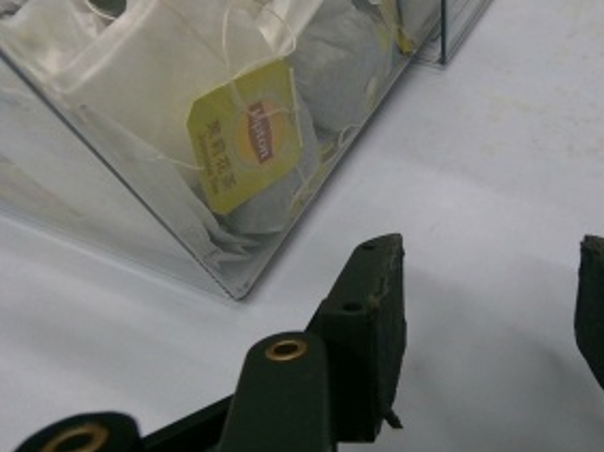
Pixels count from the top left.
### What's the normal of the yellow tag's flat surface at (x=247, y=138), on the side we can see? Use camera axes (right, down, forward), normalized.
(0.74, 0.30, -0.60)

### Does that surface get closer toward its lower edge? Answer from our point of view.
No.

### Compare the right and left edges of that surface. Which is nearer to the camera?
Left.

